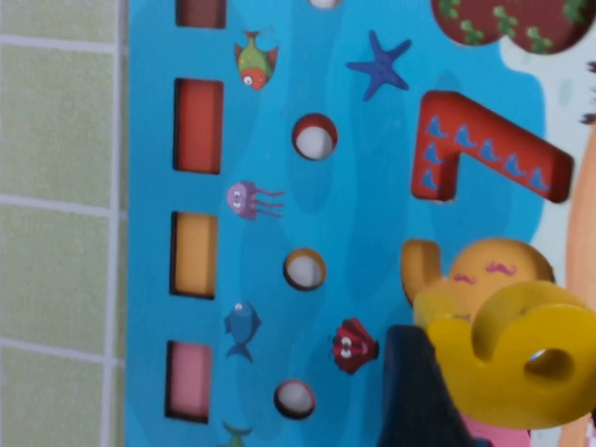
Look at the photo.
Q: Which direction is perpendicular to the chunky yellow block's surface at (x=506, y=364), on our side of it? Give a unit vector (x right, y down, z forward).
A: [-0.03, 0.25, -0.97]
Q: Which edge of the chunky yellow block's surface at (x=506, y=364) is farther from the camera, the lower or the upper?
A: Lower.
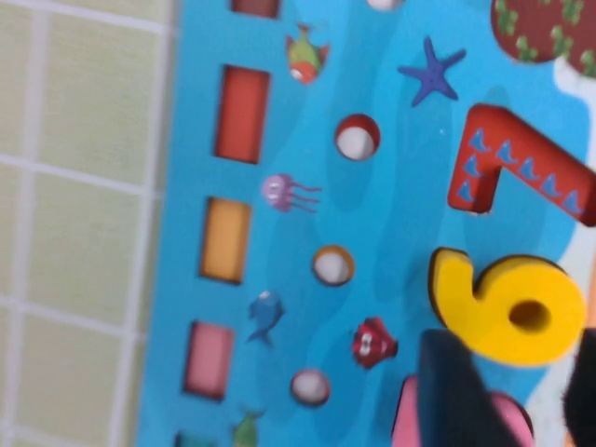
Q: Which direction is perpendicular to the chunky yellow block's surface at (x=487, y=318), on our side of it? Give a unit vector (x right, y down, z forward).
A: [-0.18, 0.13, -0.97]
